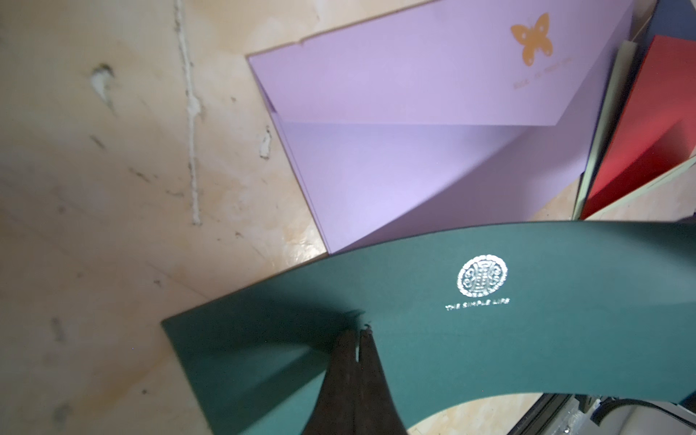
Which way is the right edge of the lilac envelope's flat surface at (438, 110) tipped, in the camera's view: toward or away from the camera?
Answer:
away
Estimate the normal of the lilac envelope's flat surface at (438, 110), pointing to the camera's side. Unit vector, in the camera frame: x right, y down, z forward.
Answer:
x=0.44, y=0.27, z=-0.86
